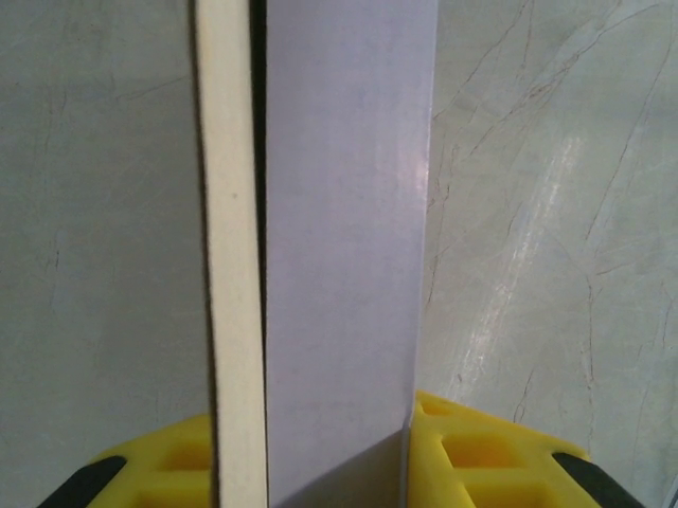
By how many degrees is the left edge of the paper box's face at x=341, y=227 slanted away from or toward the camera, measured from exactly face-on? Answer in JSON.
{"direction": "toward", "degrees": 13}
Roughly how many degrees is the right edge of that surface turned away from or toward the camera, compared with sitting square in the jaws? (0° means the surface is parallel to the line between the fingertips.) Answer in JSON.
{"direction": "away", "degrees": 11}
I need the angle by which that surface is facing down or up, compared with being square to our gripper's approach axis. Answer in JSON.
{"direction": "up", "degrees": 19}
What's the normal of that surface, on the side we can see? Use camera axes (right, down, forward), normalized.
[0.21, 0.12, -0.97]
